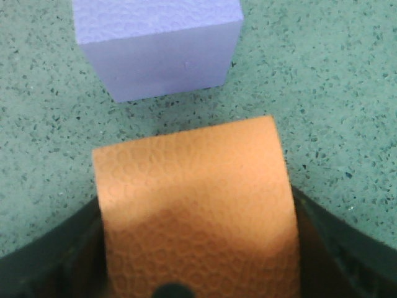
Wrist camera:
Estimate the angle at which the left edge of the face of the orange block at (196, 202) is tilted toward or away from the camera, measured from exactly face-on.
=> toward the camera by 4°
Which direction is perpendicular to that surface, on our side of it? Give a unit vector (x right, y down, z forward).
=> x=0.08, y=-0.20, z=-0.98
